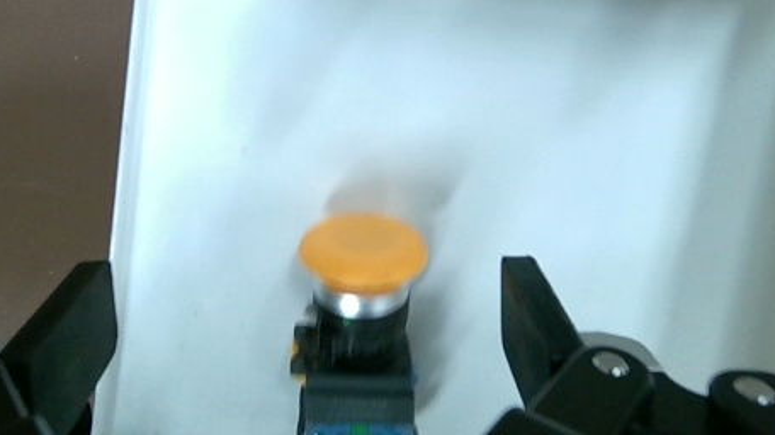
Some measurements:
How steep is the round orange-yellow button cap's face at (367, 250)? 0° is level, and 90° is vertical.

68°

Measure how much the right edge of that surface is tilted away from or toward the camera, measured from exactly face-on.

2° away

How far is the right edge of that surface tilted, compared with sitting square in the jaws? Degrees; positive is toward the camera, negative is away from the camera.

-1

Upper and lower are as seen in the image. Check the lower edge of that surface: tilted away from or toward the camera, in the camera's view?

Toward

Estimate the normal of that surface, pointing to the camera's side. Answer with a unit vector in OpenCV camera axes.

[0.04, -0.71, -0.70]

